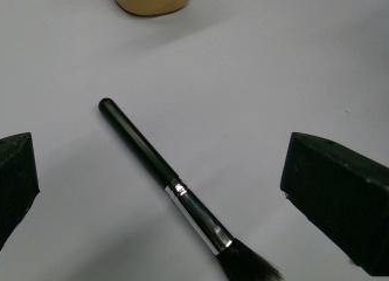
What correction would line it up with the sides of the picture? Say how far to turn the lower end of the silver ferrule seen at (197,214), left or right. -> Turn it 40 deg left.
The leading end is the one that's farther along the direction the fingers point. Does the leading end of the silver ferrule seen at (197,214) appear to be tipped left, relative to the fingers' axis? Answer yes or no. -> Yes.
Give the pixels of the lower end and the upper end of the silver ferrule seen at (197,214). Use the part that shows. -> (225,248) and (171,183)
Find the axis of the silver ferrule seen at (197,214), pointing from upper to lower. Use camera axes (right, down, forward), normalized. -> (0.66, 0.72, -0.21)
